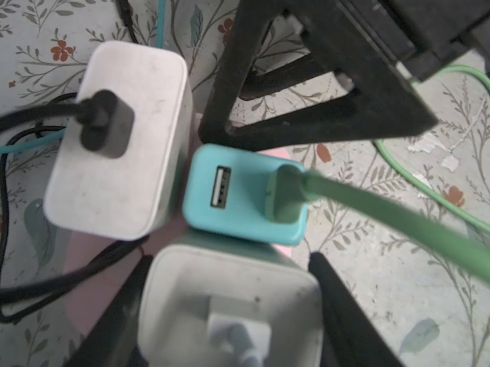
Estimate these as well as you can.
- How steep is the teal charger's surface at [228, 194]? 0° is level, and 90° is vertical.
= 4 deg
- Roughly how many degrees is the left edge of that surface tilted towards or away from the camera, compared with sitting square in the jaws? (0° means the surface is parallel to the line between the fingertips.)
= 1 deg away from the camera
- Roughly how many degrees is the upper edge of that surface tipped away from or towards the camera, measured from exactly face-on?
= 1 deg away from the camera
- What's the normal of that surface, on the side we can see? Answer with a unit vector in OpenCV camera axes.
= [0.04, -0.05, -1.00]
